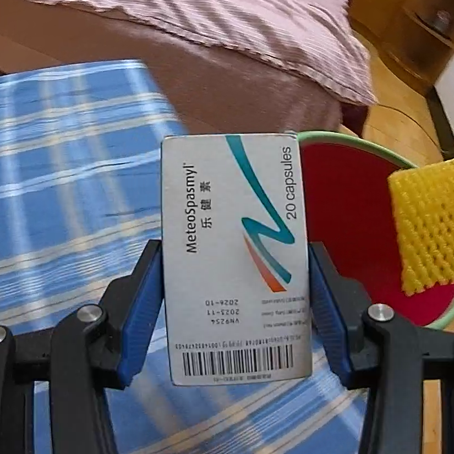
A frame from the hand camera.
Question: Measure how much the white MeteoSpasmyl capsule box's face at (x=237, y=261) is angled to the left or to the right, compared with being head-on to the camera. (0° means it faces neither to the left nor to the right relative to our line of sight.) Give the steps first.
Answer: Normal (right, down, forward): (0.04, -0.08, -1.00)
Result: Right by 4 degrees.

